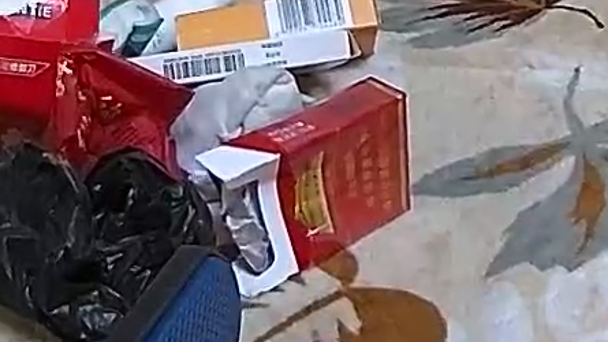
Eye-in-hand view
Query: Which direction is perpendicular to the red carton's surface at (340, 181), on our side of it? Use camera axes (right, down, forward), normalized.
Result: [0.58, 0.33, -0.74]
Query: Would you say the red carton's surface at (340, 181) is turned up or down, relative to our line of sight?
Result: Down
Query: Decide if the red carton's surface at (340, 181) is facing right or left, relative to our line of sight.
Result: Right
